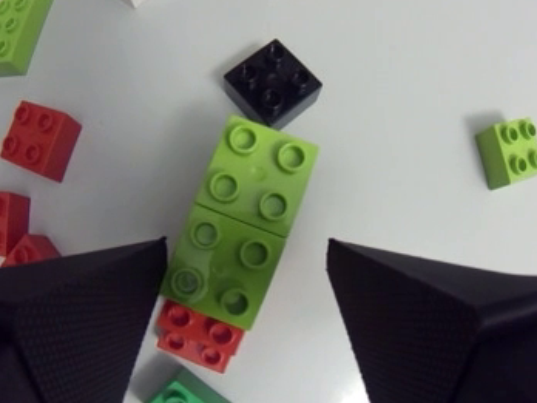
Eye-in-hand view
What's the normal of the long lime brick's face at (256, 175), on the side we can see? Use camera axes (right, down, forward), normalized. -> (0.02, -0.10, -0.99)
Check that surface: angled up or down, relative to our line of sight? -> Up.
